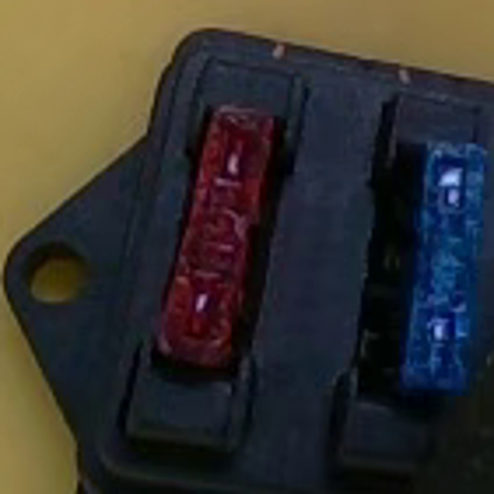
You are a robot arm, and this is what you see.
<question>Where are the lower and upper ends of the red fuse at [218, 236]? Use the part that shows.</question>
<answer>[191, 367] and [245, 109]</answer>
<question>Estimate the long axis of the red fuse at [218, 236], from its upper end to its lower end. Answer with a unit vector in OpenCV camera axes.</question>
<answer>(-0.18, 0.96, -0.19)</answer>
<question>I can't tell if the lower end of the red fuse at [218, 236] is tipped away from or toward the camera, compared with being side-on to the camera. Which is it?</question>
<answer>Toward the camera.</answer>
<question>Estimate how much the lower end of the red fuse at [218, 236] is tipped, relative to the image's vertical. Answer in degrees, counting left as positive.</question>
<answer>12</answer>
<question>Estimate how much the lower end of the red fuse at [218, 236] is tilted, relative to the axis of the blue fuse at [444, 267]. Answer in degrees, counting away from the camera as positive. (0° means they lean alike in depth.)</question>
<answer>4</answer>
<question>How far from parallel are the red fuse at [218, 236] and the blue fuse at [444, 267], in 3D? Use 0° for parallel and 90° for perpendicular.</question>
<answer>5 degrees.</answer>
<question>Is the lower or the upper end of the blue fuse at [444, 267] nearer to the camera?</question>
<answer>The lower end.</answer>
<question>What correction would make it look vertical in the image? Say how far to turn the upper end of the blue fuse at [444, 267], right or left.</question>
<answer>Turn it 6 degrees left.</answer>
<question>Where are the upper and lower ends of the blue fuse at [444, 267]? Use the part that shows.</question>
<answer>[458, 143] and [430, 393]</answer>
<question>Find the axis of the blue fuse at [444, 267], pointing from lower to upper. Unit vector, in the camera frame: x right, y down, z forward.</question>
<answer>(0.15, -0.95, 0.27)</answer>
